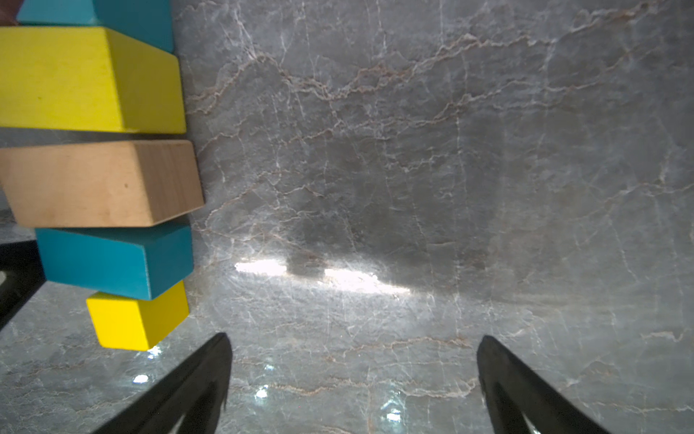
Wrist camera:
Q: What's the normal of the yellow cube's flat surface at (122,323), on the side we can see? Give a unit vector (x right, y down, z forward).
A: x=-0.12, y=0.28, z=-0.95
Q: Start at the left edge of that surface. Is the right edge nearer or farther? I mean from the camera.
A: nearer
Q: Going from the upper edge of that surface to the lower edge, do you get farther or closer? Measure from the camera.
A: farther
